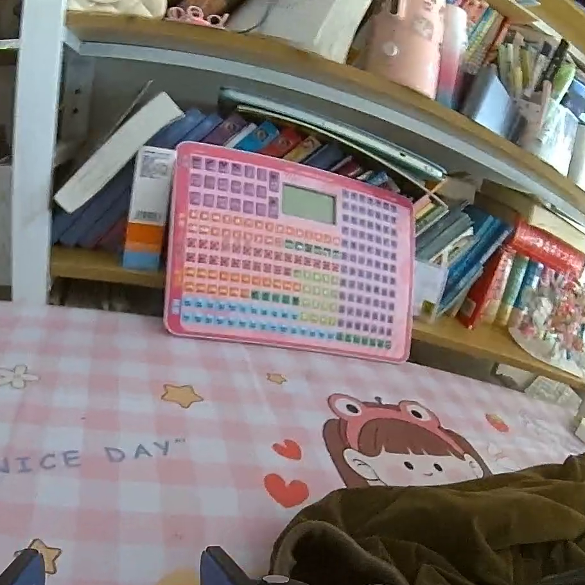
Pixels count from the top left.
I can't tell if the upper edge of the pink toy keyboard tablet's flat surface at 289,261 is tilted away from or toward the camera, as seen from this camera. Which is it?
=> Away
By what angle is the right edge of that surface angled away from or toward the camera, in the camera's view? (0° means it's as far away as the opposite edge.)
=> Away by 26°
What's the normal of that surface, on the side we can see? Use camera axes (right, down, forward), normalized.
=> x=0.44, y=-0.07, z=-0.90
